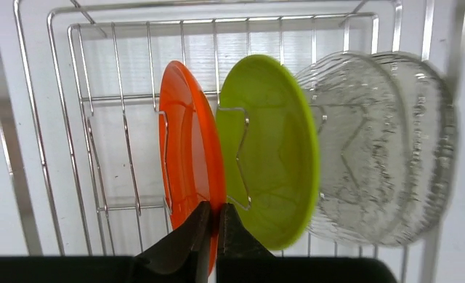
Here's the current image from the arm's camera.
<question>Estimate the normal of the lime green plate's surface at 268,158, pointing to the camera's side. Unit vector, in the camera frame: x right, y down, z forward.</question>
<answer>[-0.88, 0.07, -0.46]</answer>
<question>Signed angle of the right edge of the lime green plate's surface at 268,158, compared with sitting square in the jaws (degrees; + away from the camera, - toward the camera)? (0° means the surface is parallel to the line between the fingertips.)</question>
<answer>-63</answer>
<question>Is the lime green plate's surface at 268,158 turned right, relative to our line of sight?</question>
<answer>Nope</answer>
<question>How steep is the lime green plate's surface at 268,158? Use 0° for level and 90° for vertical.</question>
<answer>66 degrees</answer>
